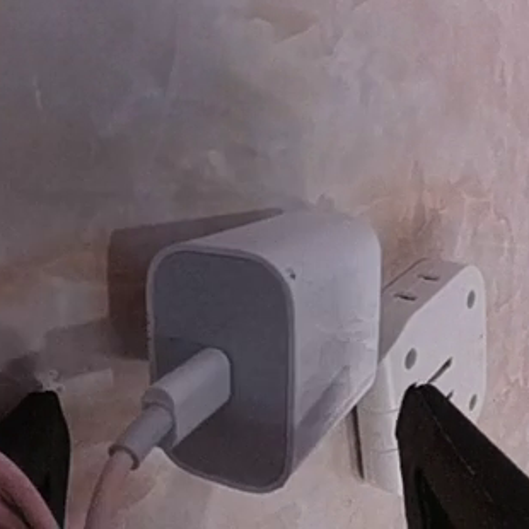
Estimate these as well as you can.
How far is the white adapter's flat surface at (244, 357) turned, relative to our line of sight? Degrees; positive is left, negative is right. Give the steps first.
Normal (right, down, forward): [-0.27, 0.24, -0.93]
Result: 19

